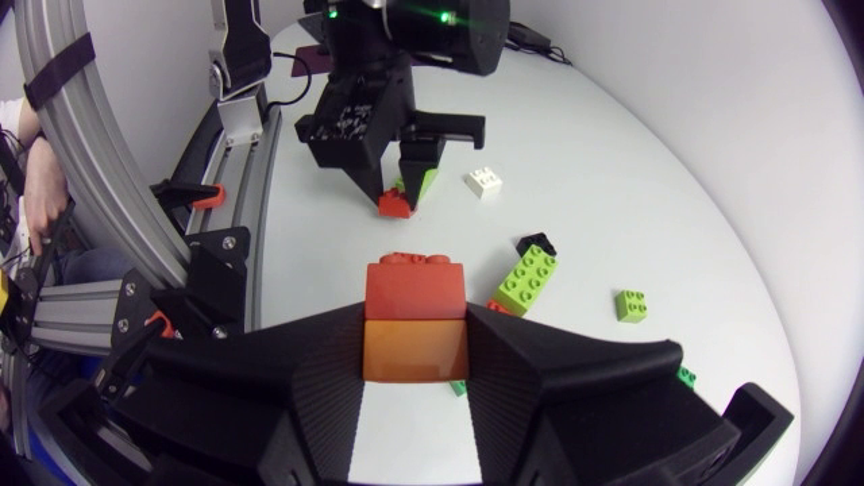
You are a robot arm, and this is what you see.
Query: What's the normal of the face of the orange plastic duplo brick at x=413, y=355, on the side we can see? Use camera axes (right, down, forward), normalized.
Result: (0.09, -0.44, -0.89)
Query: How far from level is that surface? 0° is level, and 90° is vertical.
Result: 11°
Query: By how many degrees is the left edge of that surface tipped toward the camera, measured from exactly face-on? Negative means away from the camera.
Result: 2
